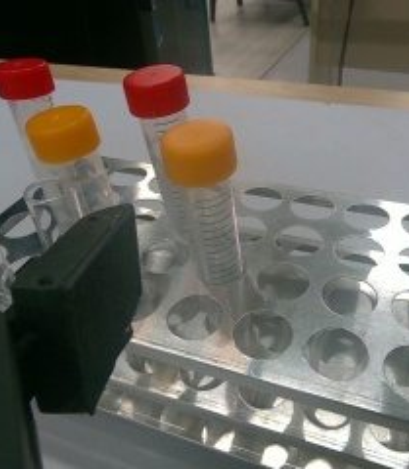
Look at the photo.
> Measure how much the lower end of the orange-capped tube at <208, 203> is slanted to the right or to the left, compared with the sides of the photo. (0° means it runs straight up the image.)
right by 10°
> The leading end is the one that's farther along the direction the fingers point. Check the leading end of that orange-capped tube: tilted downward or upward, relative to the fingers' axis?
down
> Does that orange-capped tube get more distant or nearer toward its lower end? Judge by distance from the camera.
more distant
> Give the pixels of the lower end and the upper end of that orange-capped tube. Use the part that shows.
<222, 283> and <193, 120>
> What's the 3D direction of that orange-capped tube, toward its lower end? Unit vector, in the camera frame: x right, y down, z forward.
[0.14, 0.72, 0.68]
